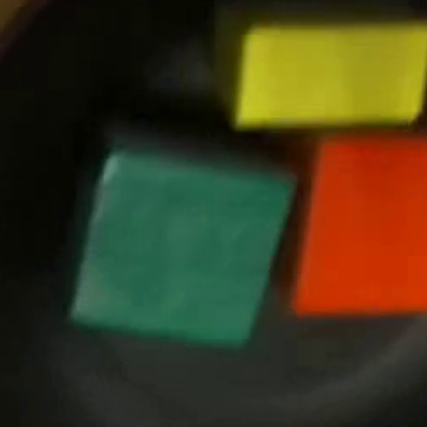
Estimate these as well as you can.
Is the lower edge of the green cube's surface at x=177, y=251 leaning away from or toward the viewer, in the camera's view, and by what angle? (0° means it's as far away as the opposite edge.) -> 20 degrees away.
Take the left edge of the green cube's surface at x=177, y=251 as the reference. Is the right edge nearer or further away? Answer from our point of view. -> Further away.
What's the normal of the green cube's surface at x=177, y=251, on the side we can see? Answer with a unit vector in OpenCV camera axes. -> x=0.18, y=0.32, z=-0.93
